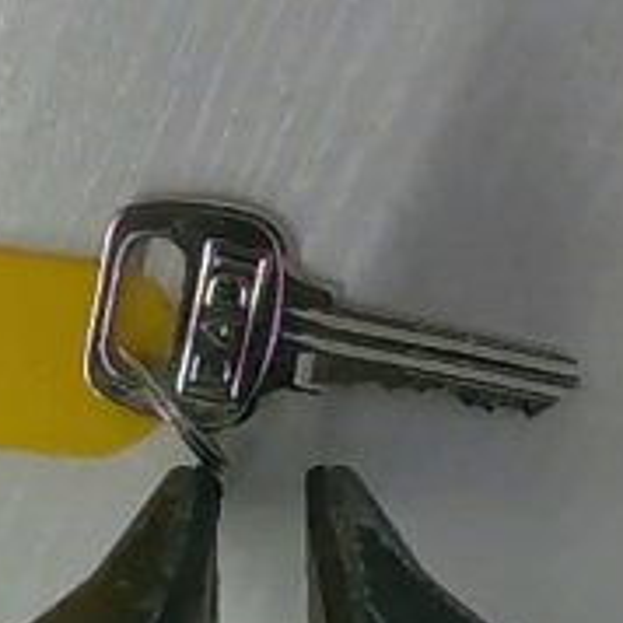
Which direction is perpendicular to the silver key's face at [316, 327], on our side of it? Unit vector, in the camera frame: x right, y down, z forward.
(0.02, 0.25, -0.97)

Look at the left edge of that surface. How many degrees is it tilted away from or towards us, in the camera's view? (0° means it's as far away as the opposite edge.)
1° towards

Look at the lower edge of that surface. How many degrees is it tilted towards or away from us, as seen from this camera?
15° away

